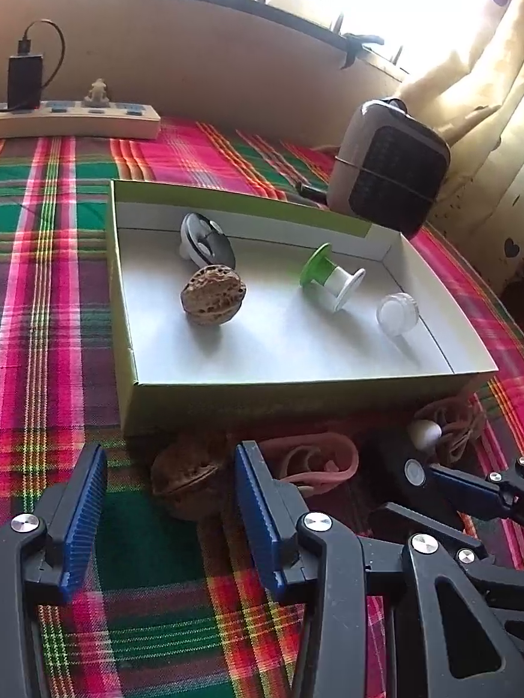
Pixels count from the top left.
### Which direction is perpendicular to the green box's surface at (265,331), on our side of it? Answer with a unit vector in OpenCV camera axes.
[0.38, -0.62, -0.69]

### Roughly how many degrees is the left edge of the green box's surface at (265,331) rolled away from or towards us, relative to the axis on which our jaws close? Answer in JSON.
{"direction": "towards", "degrees": 11}

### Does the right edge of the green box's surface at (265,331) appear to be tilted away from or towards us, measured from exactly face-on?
Away.

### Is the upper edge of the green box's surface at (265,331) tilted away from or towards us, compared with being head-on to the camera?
Away.

